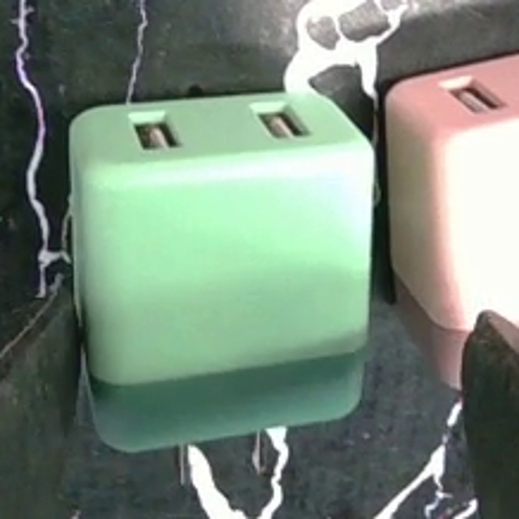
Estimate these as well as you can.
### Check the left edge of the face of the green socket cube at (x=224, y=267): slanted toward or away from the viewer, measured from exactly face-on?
Toward

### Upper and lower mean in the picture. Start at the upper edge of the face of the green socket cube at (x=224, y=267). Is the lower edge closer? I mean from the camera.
No

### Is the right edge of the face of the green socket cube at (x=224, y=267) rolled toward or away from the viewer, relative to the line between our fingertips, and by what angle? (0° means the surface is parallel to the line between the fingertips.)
Away by 16°

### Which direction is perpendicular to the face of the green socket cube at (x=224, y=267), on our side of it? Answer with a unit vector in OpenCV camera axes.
(0.26, 0.37, -0.89)

